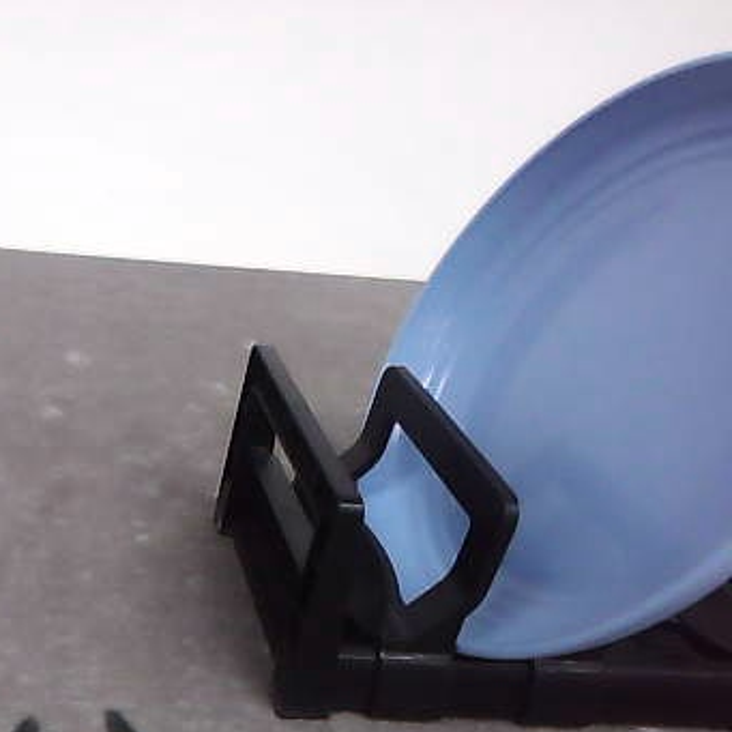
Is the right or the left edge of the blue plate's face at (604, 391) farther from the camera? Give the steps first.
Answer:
Normal (right, down, forward): (-0.81, -0.37, -0.45)
Result: left
